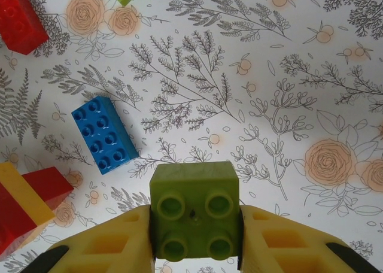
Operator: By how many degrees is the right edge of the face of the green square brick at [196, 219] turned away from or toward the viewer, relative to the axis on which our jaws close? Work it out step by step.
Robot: Normal (right, down, forward): [-0.02, 0.11, -0.99]
Line between the fingertips: [1.00, -0.02, -0.01]
Result: toward by 1°
